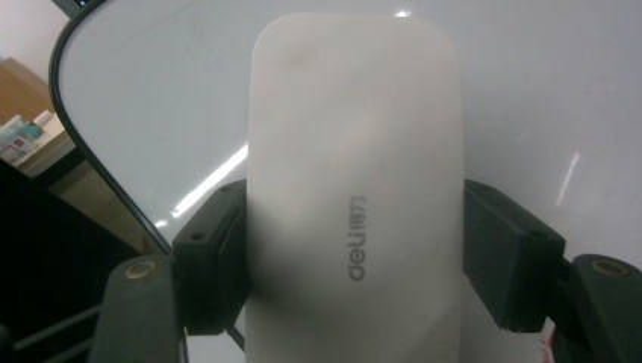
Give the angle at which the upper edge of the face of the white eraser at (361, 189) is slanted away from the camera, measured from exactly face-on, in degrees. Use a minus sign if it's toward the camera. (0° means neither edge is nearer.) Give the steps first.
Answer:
Normal (right, down, forward): (0.03, -0.05, -1.00)
Result: 1
